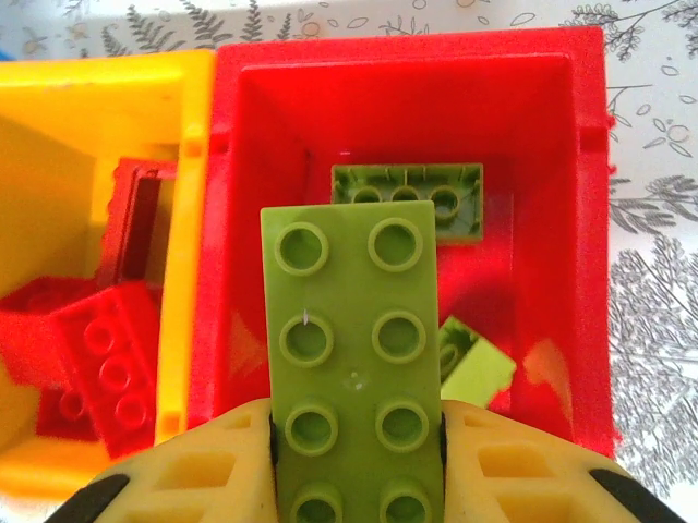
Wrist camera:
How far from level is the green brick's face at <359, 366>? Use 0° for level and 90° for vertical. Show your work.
Normal (right, down, forward): x=-0.05, y=0.07, z=-1.00
Up: x=-0.17, y=-0.09, z=-0.98
Result: 12°
